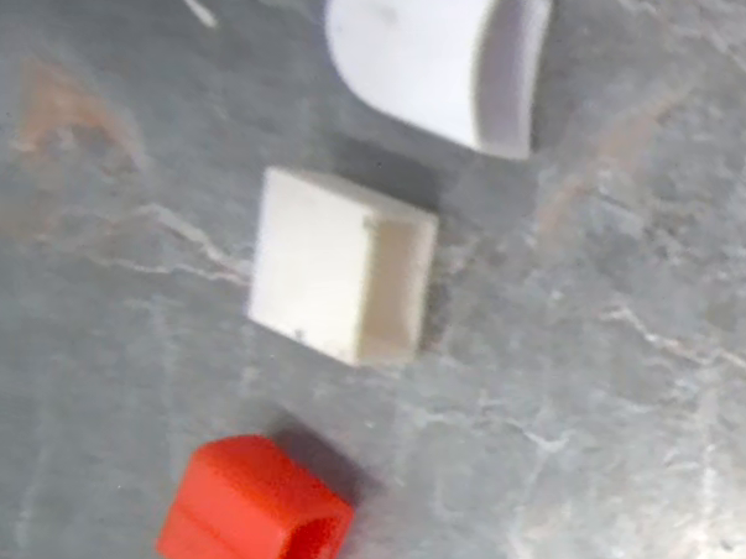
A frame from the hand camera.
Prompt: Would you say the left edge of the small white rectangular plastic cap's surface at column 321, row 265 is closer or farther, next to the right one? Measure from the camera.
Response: farther

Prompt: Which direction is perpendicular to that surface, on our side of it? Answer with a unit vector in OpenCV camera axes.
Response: (-0.79, 0.04, -0.61)

